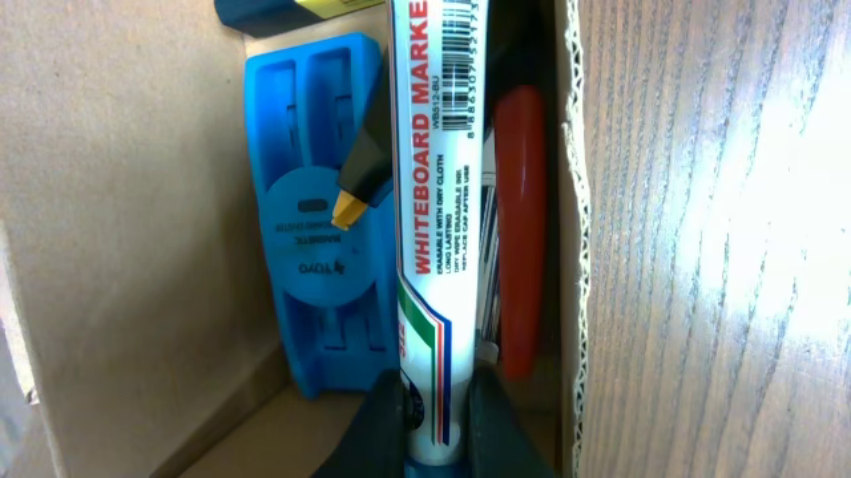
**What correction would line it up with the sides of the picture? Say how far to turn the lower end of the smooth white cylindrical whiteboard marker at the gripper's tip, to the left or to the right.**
0°.

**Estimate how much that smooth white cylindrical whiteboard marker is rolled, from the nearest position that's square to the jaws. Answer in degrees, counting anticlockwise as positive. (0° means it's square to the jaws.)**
1

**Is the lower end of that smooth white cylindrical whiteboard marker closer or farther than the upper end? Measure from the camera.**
Farther.

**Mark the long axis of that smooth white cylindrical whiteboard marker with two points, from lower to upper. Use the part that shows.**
(436, 464) and (438, 0)

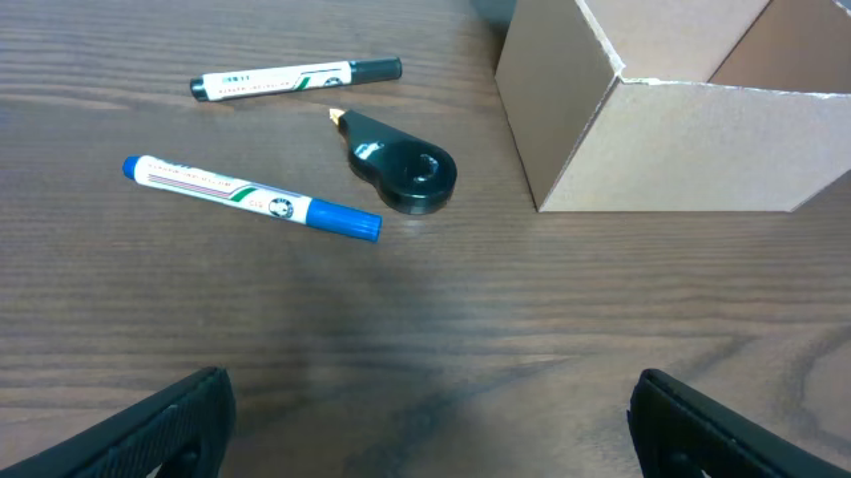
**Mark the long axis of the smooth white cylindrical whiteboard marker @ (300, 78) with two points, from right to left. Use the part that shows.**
(401, 68) and (190, 89)

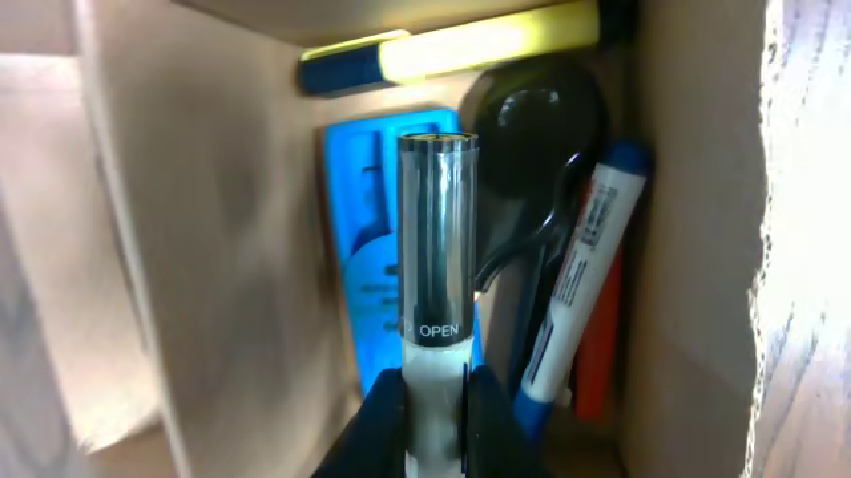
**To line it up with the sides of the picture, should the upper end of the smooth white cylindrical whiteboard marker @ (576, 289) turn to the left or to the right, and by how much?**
Turn it 21° left.

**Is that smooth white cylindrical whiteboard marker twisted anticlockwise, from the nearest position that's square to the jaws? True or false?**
False.

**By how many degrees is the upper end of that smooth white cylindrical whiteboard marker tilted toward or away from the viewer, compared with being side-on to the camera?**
25° toward.

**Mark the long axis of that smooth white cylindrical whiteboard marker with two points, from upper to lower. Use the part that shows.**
(631, 142) and (521, 433)

